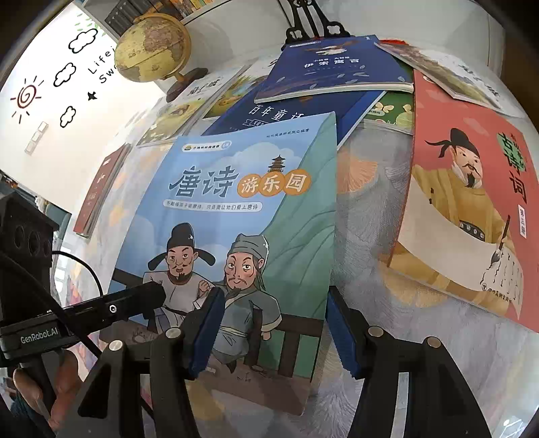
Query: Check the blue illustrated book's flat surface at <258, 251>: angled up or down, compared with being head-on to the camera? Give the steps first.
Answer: Normal (right, down, forward): (-0.33, -0.37, -0.87)
Result: Up.
